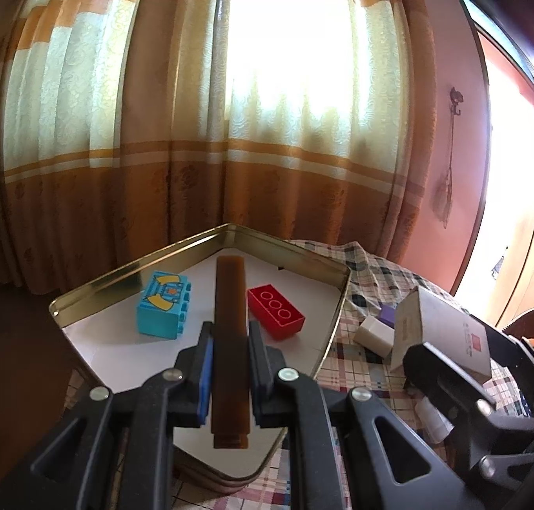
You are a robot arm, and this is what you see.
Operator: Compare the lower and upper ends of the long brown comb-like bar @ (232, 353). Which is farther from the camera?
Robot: The upper end
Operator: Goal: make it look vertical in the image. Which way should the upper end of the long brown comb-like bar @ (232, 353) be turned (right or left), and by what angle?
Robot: 0 deg
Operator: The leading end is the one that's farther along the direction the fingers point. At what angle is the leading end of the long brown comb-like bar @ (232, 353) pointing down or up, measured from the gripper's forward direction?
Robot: 39 deg up
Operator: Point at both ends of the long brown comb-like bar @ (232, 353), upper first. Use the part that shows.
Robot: (232, 255) and (231, 449)
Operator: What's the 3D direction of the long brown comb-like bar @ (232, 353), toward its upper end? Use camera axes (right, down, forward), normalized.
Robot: (-0.08, -0.77, 0.63)
